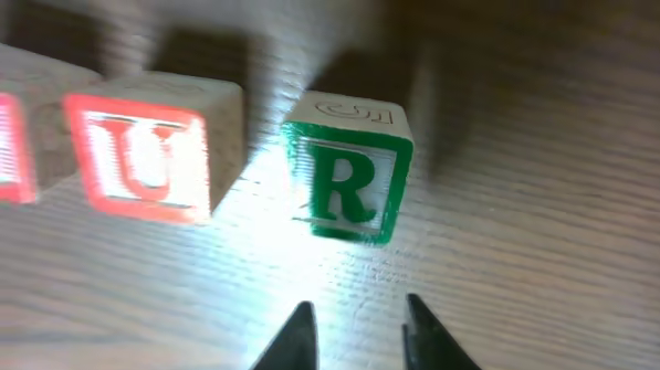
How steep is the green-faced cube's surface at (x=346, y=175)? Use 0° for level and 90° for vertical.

2 degrees

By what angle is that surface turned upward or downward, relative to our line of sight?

23 degrees downward

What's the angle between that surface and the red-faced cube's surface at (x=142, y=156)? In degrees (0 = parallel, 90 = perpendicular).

2 degrees

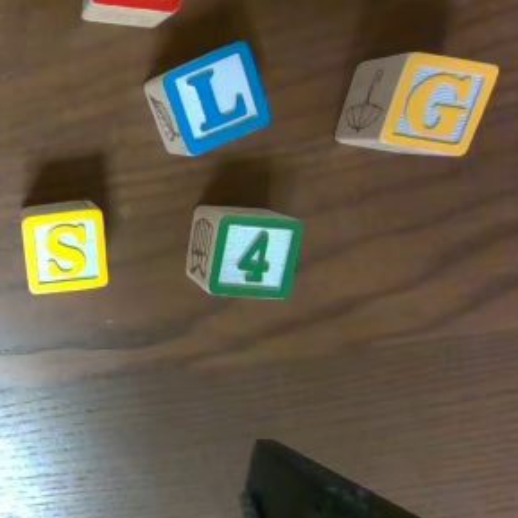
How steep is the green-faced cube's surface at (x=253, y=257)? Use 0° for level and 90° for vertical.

1 degree

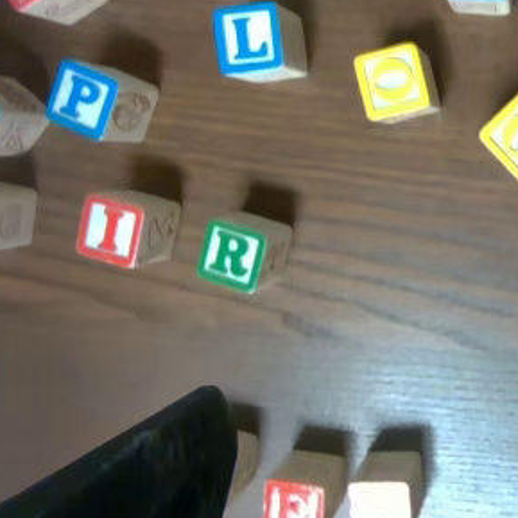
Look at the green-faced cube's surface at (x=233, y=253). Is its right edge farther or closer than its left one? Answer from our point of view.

closer

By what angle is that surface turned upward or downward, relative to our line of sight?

9 degrees downward

